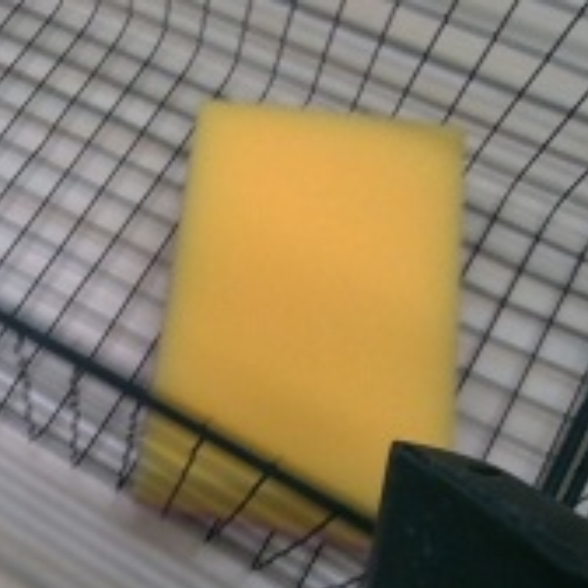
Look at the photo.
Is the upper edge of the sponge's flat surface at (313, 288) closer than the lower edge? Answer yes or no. No
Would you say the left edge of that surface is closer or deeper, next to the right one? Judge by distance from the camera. Closer
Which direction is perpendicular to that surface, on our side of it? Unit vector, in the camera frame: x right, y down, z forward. (0.24, -0.47, -0.85)
